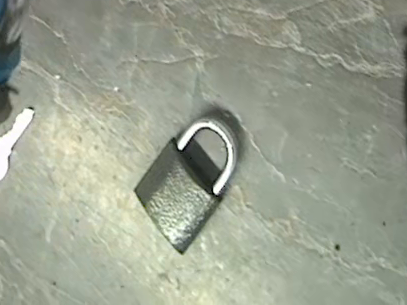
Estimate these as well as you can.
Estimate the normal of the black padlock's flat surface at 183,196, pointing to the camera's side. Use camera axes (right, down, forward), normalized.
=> x=-0.27, y=0.31, z=-0.91
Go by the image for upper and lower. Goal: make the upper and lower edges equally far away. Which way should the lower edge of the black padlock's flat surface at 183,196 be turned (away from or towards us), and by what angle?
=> Turn it 21 deg towards us.
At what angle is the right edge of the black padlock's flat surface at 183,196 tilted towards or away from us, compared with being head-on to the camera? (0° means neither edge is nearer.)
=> 19 deg towards.
